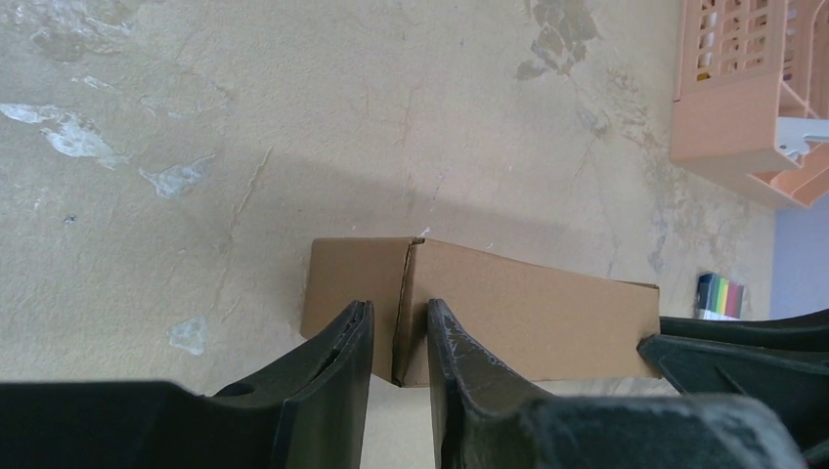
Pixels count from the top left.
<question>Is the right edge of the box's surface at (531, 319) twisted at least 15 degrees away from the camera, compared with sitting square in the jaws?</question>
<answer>Yes</answer>
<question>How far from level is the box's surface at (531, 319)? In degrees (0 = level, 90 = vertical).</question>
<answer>3 degrees</answer>
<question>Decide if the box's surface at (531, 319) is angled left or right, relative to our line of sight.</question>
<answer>Right</answer>
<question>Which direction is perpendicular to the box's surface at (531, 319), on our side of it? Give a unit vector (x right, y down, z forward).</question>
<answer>[0.55, -0.04, -0.83]</answer>
